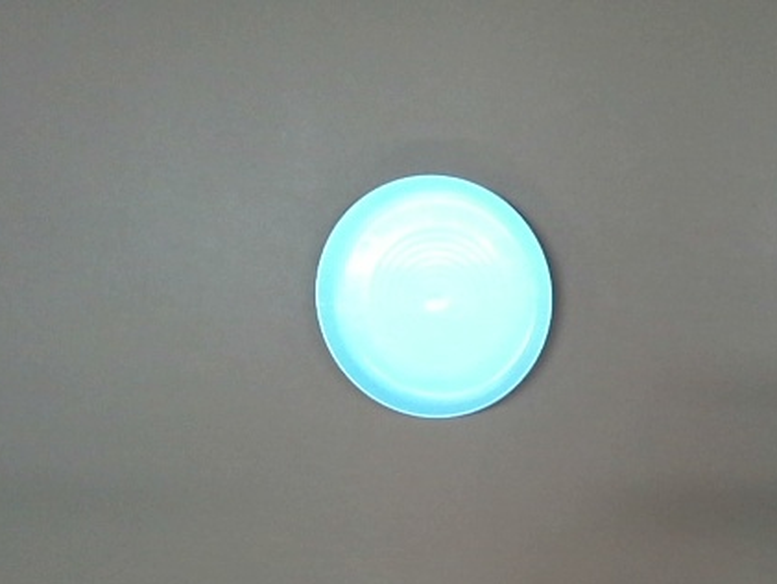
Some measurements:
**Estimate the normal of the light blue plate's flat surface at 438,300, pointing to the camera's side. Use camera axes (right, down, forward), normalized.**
[-0.26, 0.01, -0.96]

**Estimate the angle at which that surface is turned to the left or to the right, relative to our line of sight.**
left by 12°

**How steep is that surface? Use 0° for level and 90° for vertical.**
1°

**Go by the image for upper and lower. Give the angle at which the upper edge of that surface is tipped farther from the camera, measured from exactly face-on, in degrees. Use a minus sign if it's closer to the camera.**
-1

